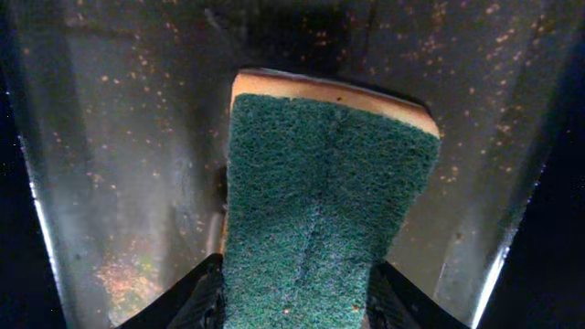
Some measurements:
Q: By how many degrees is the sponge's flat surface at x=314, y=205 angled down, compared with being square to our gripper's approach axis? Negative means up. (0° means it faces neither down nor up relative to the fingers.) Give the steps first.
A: Normal (right, down, forward): [-0.01, 0.37, -0.93]
Fingers: [0.01, -0.44, 0.90]
Result: -5
